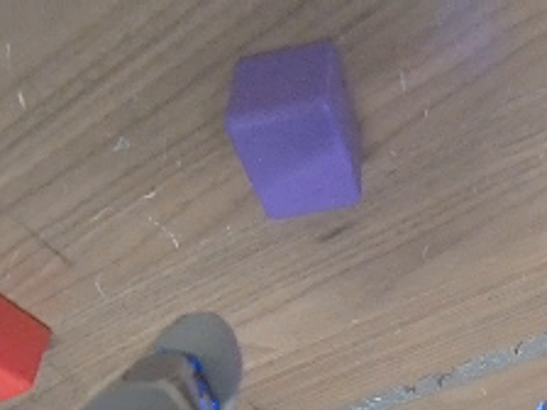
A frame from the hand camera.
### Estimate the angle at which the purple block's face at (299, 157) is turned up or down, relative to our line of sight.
Down by 33°

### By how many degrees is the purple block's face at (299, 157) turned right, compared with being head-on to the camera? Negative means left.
-6

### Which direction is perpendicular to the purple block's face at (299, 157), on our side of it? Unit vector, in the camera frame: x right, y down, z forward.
[-0.11, 0.59, -0.80]

